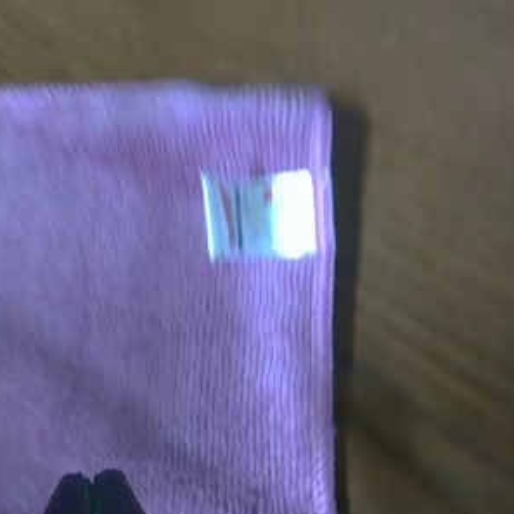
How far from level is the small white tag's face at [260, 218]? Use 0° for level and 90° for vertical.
7°.
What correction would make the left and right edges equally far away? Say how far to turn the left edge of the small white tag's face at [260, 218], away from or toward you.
Turn it 7° toward me.
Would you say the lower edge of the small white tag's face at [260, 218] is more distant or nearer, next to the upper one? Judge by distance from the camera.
Nearer.
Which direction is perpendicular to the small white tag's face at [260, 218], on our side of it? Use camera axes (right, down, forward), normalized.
(-0.13, -0.15, -0.98)
